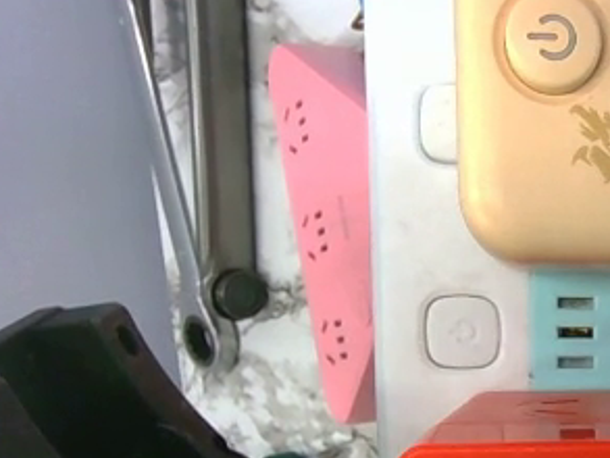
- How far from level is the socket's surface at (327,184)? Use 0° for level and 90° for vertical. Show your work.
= Normal (right, down, forward): [-0.90, 0.08, -0.43]
Up: [-0.86, 0.03, -0.51]
Result: 6 degrees
